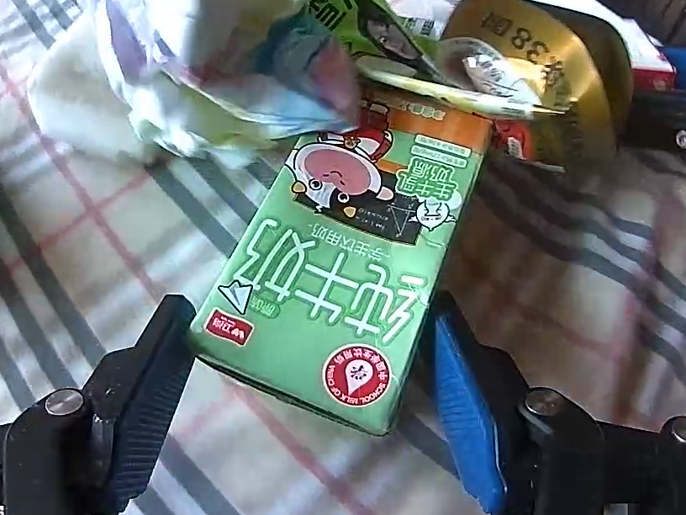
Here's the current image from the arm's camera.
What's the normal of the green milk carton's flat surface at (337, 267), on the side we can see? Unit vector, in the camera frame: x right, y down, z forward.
[-0.01, -0.39, -0.92]

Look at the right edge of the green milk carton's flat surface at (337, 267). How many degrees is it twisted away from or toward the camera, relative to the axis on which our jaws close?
5 deg toward

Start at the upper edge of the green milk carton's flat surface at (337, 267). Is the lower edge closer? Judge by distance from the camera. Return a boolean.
True

